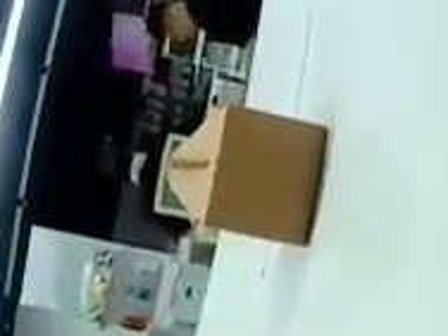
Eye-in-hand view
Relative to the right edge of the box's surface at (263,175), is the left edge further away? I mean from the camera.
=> No.
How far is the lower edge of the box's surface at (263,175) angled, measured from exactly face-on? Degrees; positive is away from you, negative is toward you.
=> -3
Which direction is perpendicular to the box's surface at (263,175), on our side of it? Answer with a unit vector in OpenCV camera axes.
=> [0.12, -0.07, -0.99]
